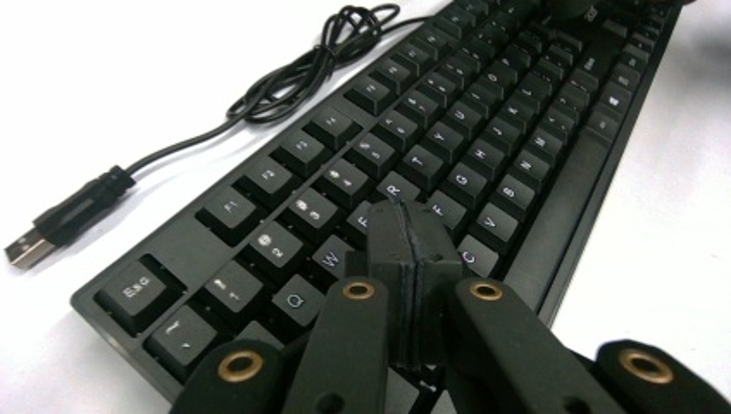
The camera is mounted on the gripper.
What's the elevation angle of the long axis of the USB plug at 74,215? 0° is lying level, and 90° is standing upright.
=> 5°
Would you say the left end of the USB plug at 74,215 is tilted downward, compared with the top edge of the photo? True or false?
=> True
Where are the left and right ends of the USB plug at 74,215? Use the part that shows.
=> 11,262 and 128,174
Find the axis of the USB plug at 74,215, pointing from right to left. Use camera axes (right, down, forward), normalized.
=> (-0.59, 0.69, -0.42)
